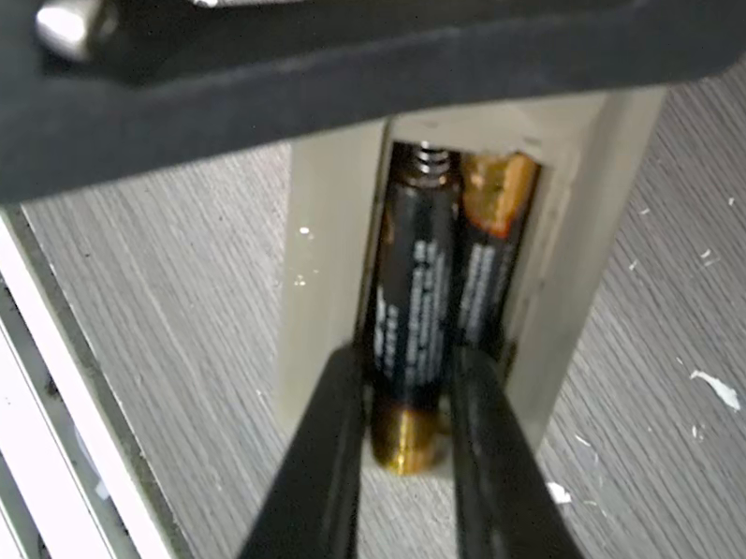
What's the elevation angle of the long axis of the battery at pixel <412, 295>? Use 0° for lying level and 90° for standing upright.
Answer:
16°
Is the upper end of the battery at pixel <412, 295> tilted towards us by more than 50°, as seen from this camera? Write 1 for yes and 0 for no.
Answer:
0
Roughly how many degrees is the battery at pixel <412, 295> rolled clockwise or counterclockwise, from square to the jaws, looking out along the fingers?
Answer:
CW by 3°
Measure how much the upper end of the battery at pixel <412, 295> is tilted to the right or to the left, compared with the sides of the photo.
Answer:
right by 3°
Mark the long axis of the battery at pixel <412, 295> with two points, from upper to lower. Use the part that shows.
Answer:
<420, 145> and <402, 473>
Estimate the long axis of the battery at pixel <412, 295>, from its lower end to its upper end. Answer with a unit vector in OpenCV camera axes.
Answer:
x=0.02, y=-0.82, z=-0.57
